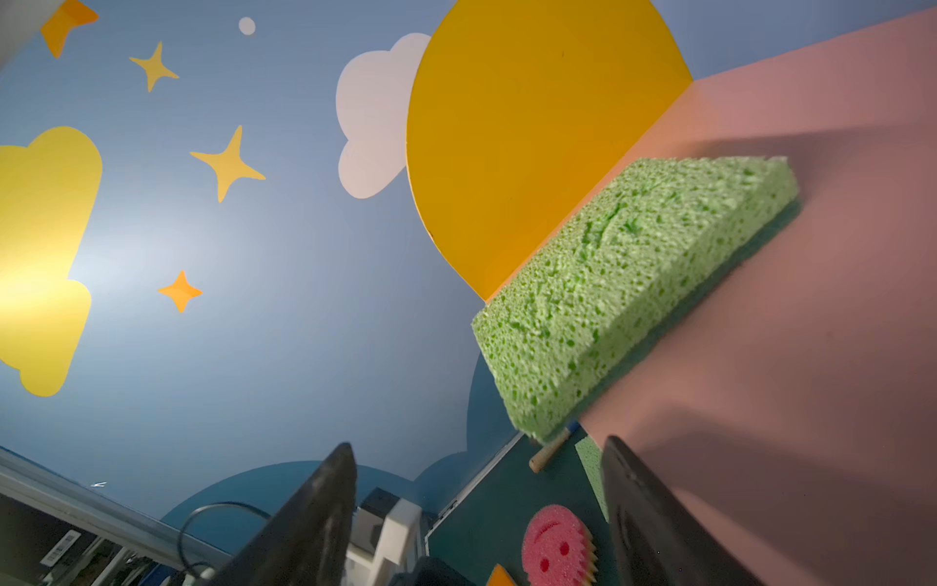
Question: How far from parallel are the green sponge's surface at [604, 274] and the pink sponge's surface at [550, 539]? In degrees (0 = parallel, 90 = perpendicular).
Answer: 3°

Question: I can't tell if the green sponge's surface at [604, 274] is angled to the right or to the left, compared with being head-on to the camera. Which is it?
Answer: left

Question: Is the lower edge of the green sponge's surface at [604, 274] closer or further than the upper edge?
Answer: closer

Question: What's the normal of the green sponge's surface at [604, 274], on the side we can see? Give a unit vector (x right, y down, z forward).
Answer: [-0.66, -0.61, -0.43]

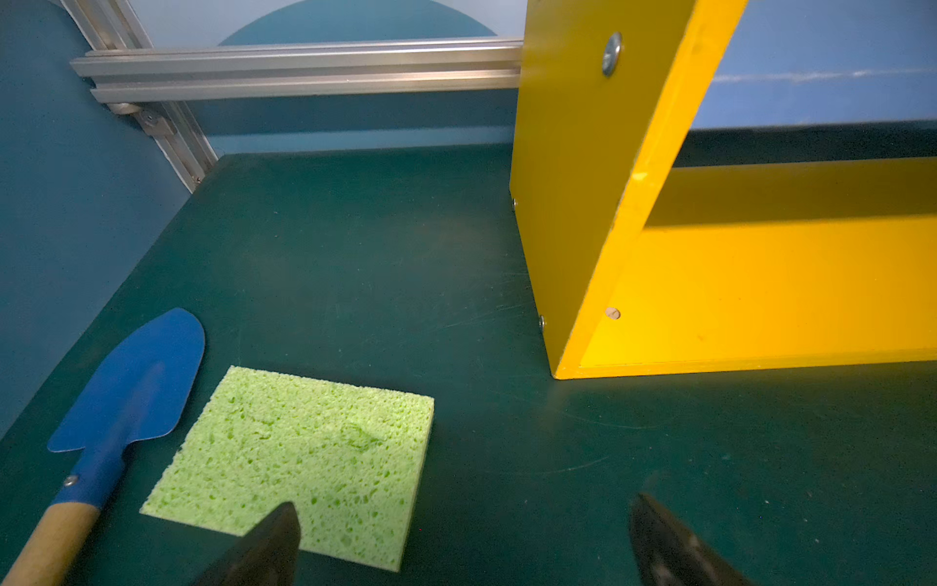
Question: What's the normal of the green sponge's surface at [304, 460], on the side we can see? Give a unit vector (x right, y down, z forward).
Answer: [0.02, -0.66, -0.75]

